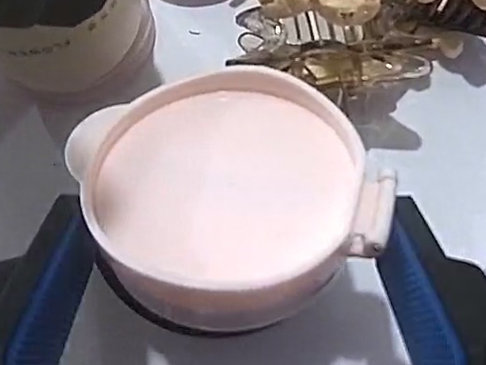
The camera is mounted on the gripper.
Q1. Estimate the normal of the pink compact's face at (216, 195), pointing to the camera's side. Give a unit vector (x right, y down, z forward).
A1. [-0.08, -0.49, -0.87]

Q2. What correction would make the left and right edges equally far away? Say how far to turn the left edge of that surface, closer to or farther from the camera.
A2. turn it closer to the camera by 7 deg

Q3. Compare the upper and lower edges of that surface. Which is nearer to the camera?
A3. lower

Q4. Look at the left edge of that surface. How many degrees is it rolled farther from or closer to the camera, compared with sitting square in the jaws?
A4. farther by 6 deg

